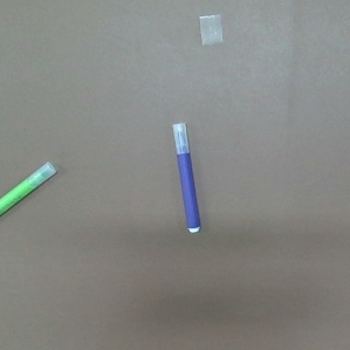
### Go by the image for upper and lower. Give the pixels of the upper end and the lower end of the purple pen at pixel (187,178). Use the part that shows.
(178,123) and (195,232)

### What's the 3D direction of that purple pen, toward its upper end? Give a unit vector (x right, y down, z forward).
x=-0.15, y=-0.99, z=0.00

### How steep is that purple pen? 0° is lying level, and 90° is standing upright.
5°

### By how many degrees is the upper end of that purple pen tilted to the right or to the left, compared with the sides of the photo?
9° left

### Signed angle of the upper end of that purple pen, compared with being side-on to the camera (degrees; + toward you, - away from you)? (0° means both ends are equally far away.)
1

